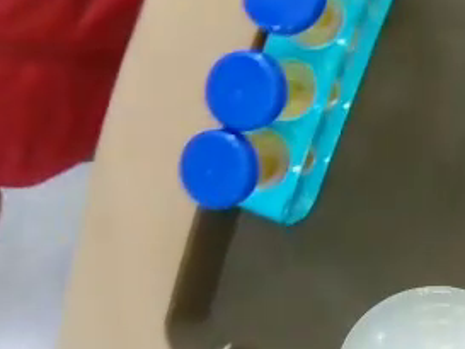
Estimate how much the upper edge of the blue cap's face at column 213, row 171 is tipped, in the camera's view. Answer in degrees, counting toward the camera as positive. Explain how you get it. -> Normal (right, down, forward): [-0.34, 0.12, -0.93]
Result: 7
